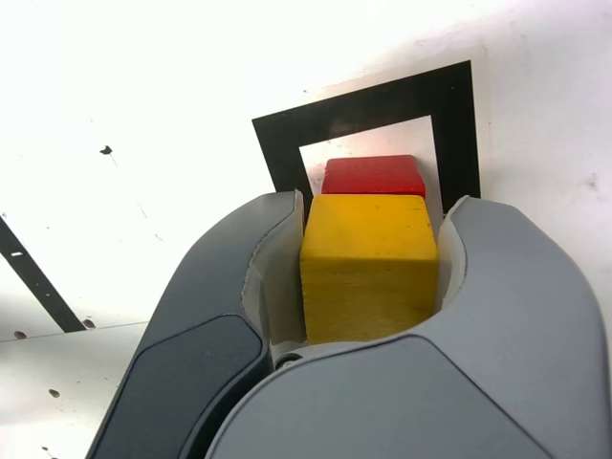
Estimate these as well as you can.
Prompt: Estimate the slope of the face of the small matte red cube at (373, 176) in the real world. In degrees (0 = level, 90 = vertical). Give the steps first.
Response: Normal (right, down, forward): x=-0.08, y=-0.88, z=-0.46
Up: x=-0.11, y=0.50, z=-0.86
Result: 88 deg

